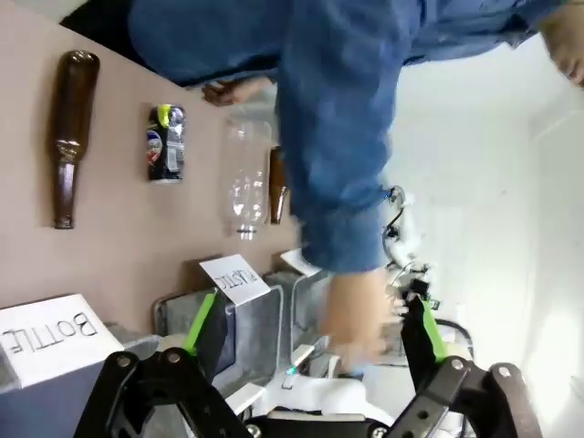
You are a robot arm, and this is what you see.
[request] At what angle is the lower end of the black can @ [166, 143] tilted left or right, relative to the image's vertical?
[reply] 0 degrees
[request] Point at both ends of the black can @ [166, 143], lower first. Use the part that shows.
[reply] [166, 182] and [166, 104]
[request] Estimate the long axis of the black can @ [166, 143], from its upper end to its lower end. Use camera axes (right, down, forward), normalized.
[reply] [0.02, 1.00, 0.10]
